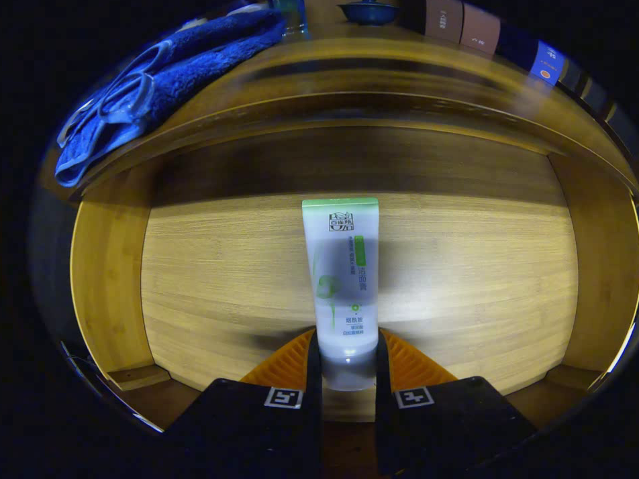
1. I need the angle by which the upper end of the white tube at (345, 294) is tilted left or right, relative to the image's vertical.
left by 3°
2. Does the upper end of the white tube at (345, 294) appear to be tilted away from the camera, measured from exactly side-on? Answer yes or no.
no
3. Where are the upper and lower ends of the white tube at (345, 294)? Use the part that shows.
(340, 198) and (350, 390)
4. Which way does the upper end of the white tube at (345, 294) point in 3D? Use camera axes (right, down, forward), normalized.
x=-0.05, y=-1.00, z=-0.07
